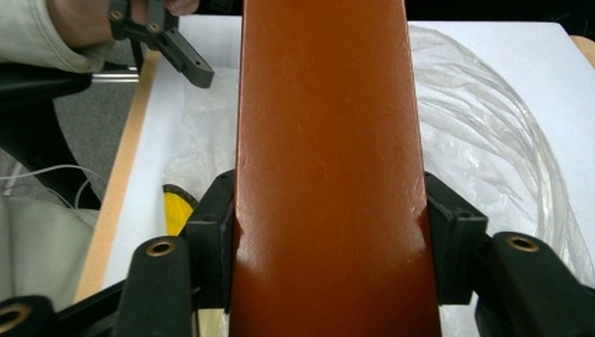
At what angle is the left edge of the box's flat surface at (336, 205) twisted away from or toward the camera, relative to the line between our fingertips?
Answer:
toward the camera by 2 degrees
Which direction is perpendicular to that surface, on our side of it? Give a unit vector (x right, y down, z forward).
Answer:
x=0.05, y=-0.24, z=-0.97
